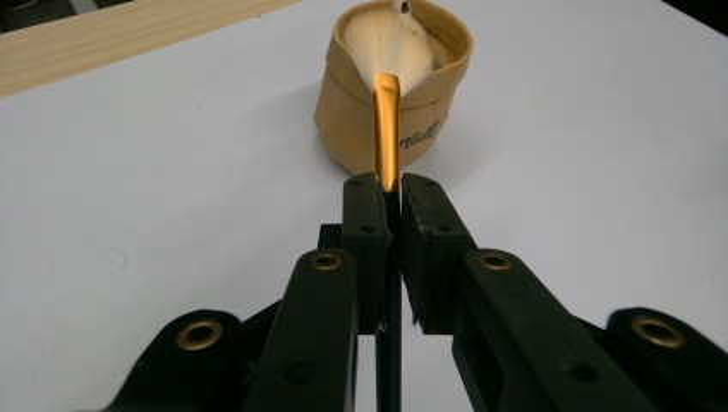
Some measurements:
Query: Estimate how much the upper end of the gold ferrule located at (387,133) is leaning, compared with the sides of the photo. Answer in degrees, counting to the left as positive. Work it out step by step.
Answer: Ends: upper (386,72); lower (388,191)
Result: 1
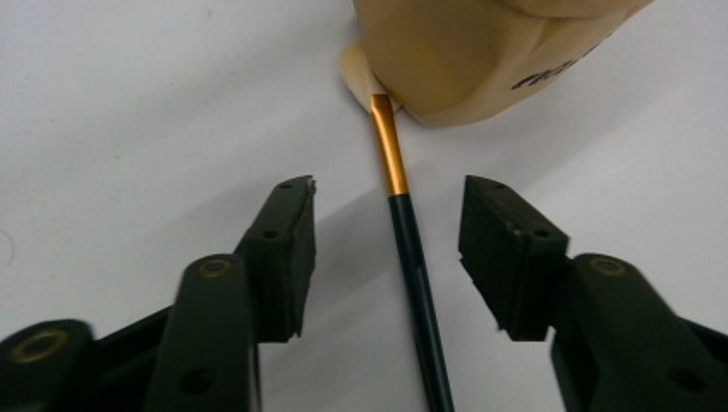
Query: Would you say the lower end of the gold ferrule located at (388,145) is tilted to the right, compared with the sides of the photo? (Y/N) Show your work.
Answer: Ends: lower (398,194); upper (378,94)
Result: Y
